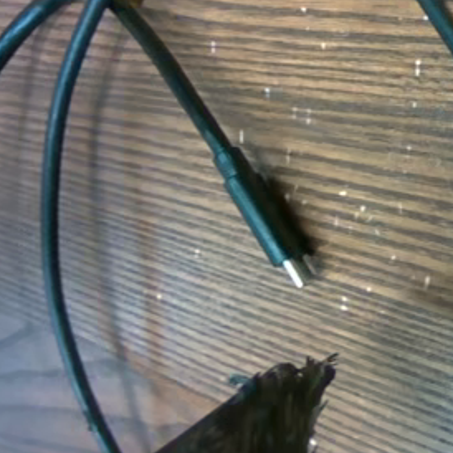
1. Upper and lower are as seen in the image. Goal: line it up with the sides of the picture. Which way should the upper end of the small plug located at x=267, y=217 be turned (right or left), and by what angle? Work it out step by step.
Ends: upper x=223, y=150; lower x=309, y=281
Result: Turn it 33° right.
